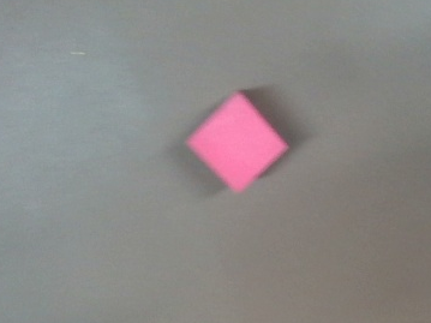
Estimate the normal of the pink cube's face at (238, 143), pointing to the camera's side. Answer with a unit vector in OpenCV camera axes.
[-0.06, 0.16, -0.98]
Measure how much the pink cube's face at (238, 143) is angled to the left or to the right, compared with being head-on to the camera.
To the left by 1 degree
